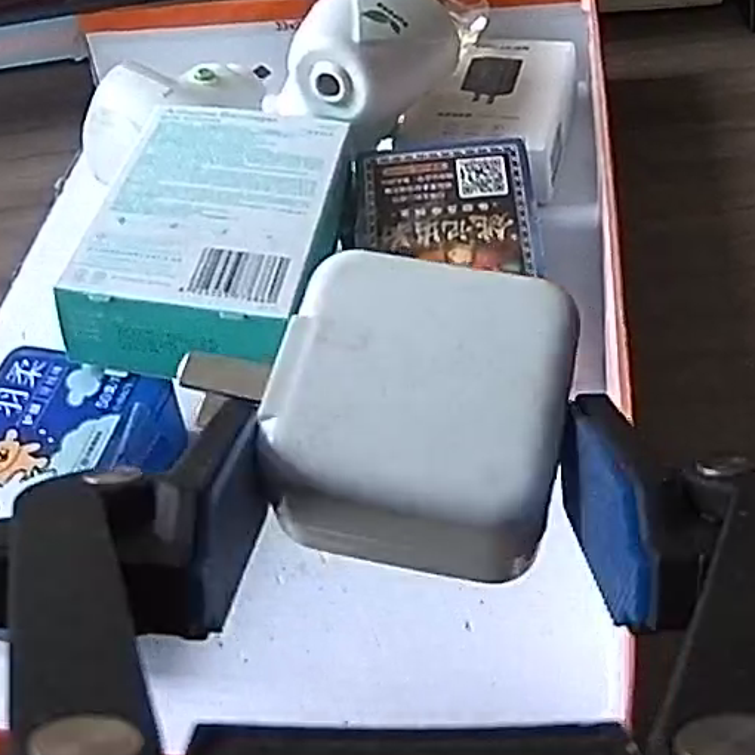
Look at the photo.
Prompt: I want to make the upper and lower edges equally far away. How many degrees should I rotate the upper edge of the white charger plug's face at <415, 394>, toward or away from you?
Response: Turn it toward me by 31°

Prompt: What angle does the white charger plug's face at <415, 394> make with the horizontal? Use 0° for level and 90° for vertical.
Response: 13°

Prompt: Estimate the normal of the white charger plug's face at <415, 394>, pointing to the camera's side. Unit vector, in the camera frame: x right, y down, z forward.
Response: [-0.05, -0.52, -0.85]

